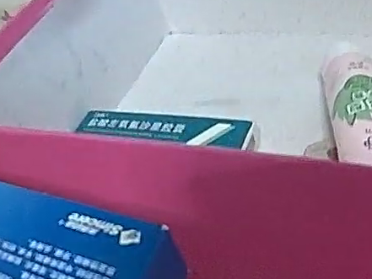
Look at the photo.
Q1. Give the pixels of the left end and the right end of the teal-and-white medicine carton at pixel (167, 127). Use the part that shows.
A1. (76, 119) and (257, 137)

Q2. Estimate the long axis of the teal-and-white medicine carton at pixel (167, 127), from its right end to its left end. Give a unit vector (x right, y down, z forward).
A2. (-0.88, -0.09, 0.46)

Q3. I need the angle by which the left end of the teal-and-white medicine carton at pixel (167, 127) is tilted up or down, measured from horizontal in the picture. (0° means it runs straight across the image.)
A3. Up by 6°.

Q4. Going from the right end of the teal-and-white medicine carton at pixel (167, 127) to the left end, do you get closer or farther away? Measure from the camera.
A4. Farther away.

